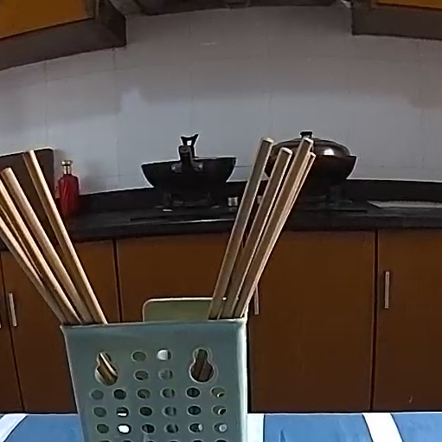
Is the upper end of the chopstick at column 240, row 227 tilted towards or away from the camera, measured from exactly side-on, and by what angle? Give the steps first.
Ends: upper column 269, row 137; lower column 211, row 318
Axis, lower to upper (right, down, forward): x=0.25, y=-0.86, z=-0.45
Result: towards the camera by 28°
